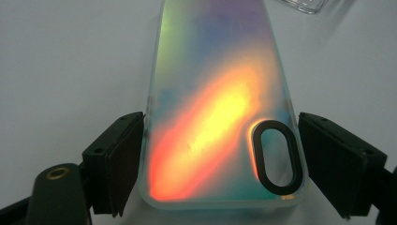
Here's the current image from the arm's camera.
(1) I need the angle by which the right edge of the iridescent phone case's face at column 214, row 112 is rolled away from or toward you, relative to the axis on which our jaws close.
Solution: Toward by 1°
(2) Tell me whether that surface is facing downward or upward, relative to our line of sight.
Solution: Up
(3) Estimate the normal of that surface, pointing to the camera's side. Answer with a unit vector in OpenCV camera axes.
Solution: x=-0.02, y=-0.49, z=-0.87
